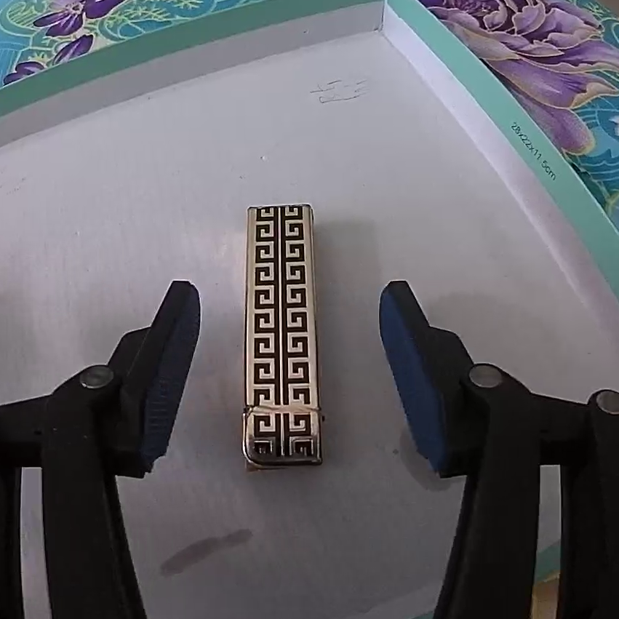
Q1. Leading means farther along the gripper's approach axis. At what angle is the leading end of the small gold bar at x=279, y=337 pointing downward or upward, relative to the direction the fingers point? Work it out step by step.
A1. Ends: upper x=279, y=204; lower x=280, y=468
Axis, lower to upper (right, down, forward): (-0.03, -0.94, 0.34)
Fingers: (-0.05, -0.53, 0.85)
Result: 38 degrees upward

